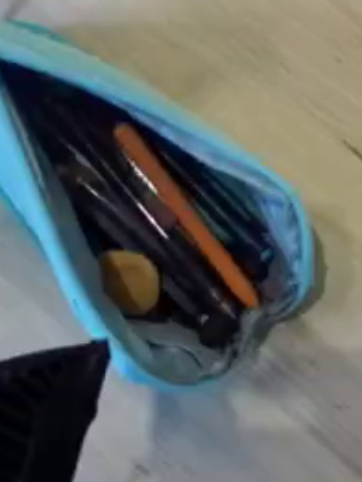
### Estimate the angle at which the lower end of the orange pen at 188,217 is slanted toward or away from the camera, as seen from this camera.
8 degrees toward

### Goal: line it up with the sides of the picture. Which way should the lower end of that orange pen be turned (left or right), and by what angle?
Turn it 38 degrees left

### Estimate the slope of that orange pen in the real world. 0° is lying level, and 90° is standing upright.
5 degrees

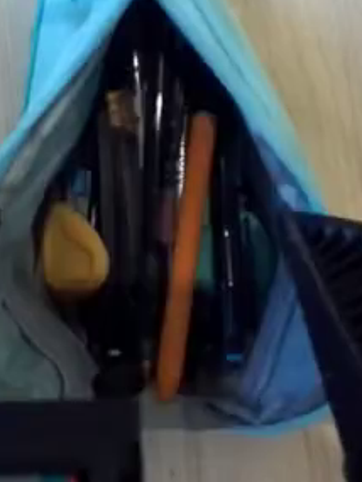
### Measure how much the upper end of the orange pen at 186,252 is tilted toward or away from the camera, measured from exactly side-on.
4 degrees toward

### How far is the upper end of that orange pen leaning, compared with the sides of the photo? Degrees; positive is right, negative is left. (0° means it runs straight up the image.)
8

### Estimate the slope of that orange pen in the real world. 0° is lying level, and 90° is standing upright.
5 degrees

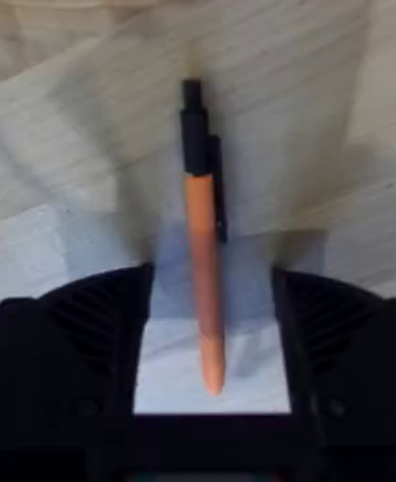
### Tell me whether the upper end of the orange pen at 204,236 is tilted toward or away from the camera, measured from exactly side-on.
Toward

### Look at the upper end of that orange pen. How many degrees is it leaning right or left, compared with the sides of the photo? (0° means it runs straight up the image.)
3 degrees left

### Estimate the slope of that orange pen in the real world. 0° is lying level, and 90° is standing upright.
1 degree

